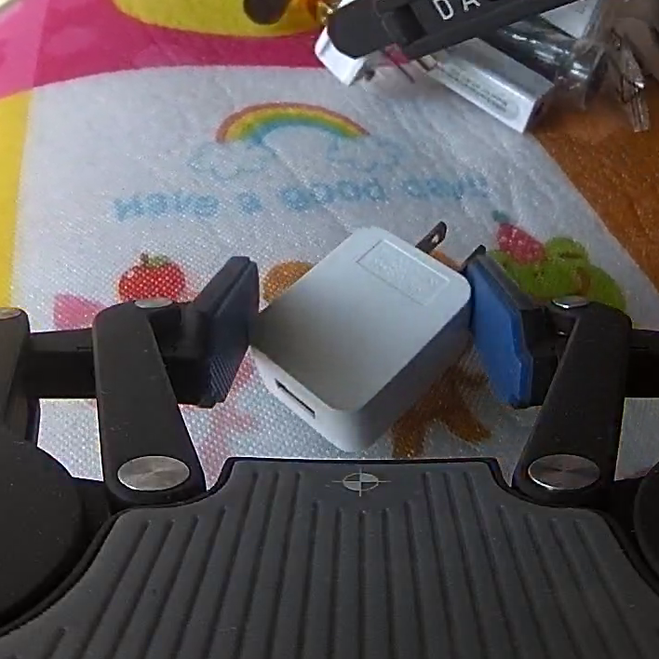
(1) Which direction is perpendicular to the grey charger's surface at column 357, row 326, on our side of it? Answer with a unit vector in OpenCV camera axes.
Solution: [-0.12, -0.52, -0.85]
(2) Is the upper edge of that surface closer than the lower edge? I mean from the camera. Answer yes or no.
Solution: no
